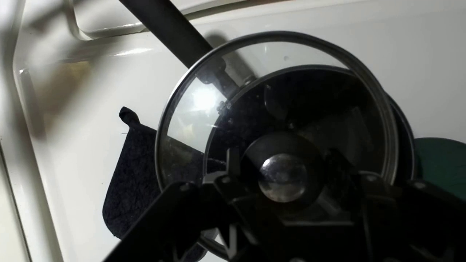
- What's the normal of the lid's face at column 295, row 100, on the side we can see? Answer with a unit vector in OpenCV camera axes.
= x=0.01, y=0.07, z=-1.00
